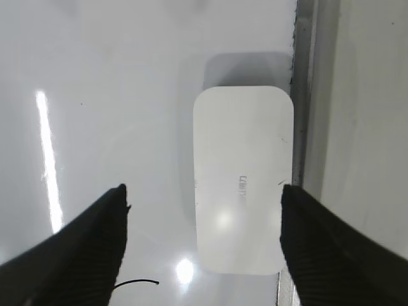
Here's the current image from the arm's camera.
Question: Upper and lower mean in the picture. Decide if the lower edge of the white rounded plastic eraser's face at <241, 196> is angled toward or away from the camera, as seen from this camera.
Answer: Away

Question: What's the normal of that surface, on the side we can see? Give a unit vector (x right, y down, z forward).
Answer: (-0.16, 0.31, -0.94)

